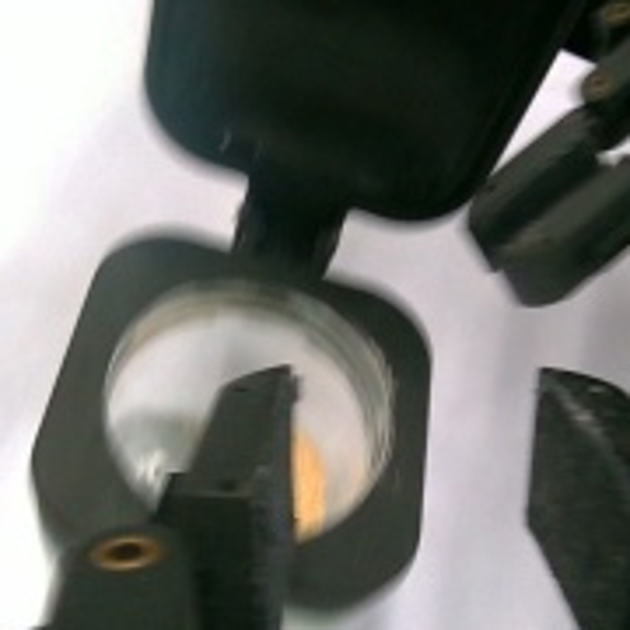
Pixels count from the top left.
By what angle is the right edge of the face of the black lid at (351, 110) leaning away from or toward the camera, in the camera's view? 7° toward the camera
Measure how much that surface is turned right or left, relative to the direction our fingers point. 8° left
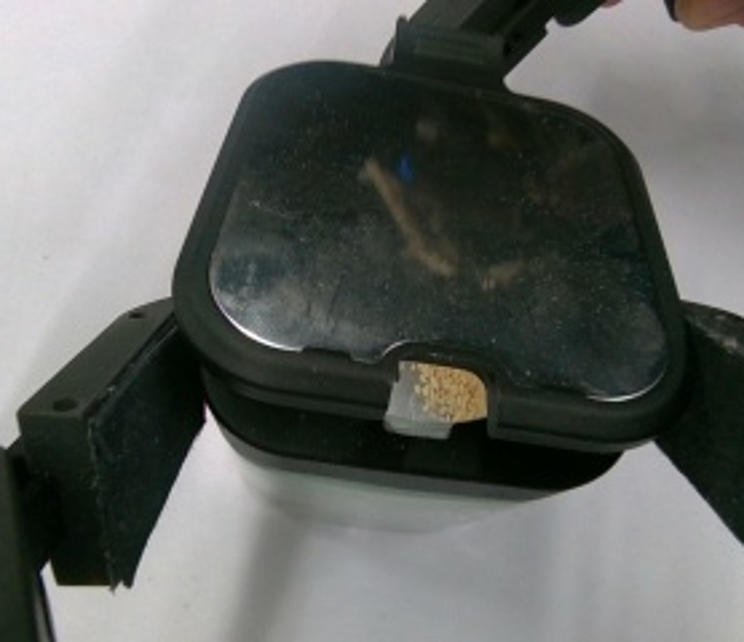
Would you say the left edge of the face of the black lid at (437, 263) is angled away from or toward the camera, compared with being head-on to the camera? toward the camera
